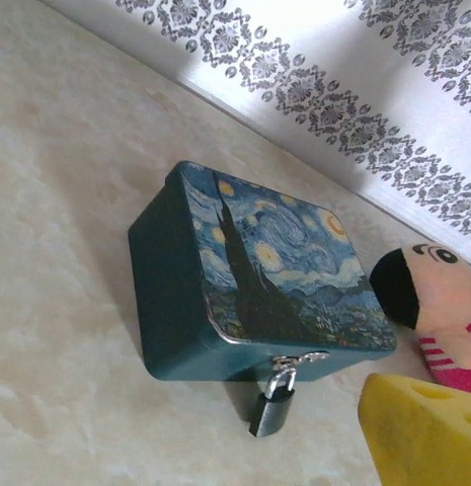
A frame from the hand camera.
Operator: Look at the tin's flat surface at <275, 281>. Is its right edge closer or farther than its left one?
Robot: Farther.
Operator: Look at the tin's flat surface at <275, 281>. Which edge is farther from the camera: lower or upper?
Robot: The upper edge.
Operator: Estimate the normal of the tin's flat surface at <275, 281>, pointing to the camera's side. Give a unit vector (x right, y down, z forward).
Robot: x=0.63, y=-0.53, z=-0.57
